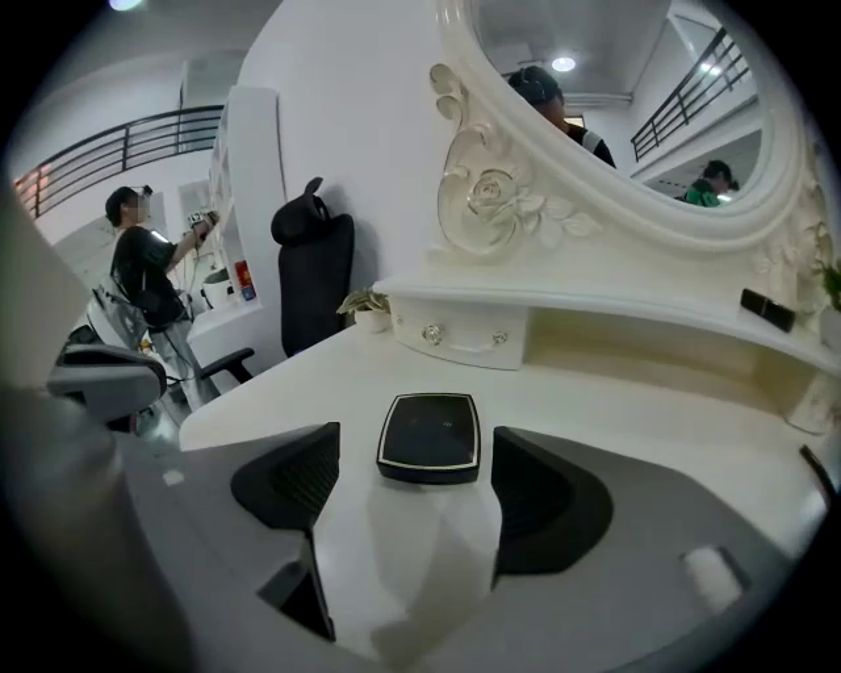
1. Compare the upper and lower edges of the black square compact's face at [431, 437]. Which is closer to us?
lower
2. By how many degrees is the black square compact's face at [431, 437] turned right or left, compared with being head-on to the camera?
5 deg left
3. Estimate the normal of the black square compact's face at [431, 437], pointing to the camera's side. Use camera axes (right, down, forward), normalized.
(-0.12, -0.87, -0.47)
